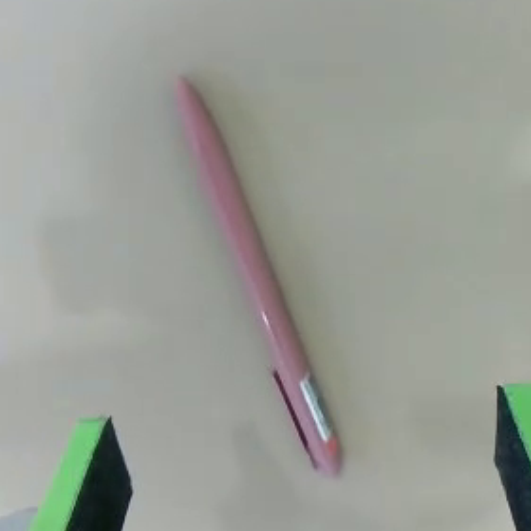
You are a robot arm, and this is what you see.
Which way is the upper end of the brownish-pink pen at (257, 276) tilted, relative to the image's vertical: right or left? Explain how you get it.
Ends: upper (184, 77); lower (333, 474)
Result: left

